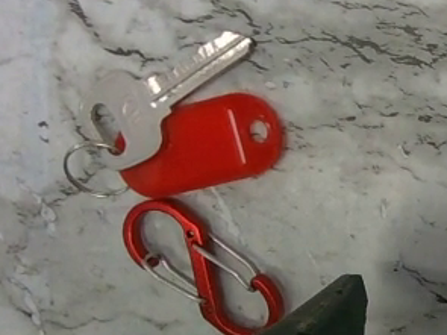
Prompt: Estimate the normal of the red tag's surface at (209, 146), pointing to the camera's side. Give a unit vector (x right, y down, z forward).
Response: x=-0.48, y=0.14, z=-0.87

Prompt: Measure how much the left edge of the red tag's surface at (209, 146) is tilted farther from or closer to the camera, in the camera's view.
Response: 30° farther

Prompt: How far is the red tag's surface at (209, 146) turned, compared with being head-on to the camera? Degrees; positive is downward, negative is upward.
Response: 7

